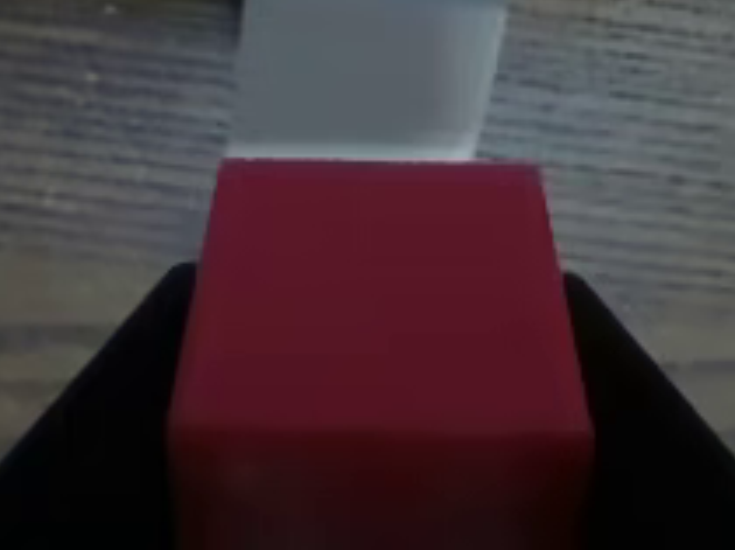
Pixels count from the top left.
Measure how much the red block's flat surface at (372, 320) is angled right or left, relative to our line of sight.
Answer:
Right by 3°.
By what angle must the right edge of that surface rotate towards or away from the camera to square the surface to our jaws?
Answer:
Turn it towards the camera by 3°.
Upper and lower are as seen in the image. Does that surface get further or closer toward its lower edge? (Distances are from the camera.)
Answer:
Closer.
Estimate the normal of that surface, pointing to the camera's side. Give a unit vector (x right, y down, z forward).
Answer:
(0.04, -0.68, -0.73)
